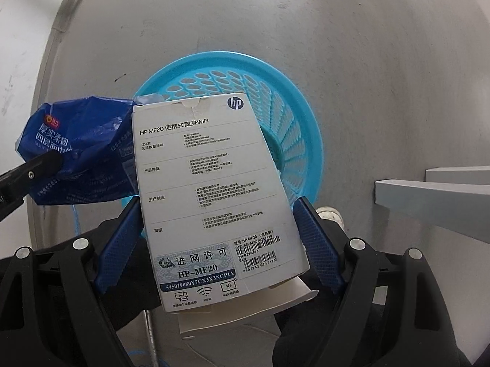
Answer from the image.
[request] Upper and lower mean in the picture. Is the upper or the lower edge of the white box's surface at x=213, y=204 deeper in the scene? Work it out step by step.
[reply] Normal (right, down, forward): x=0.20, y=-0.27, z=-0.94
Result: the upper edge
